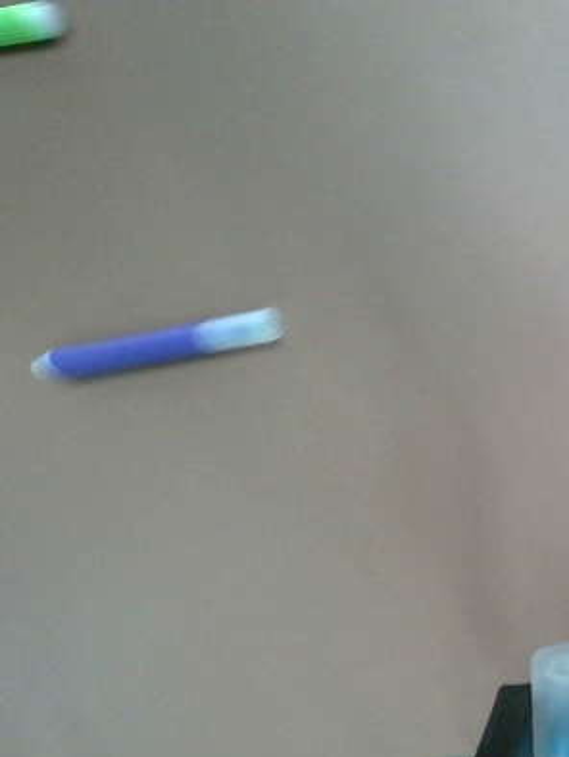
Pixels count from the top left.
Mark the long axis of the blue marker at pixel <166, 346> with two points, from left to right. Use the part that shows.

<31, 370> and <282, 324>

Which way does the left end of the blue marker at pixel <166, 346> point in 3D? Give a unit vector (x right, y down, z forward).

[-0.84, 0.17, 0.52]

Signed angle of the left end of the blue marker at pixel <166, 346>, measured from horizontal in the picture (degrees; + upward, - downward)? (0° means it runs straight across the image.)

-10

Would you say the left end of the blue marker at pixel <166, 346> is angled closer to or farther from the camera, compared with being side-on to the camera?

farther from the camera

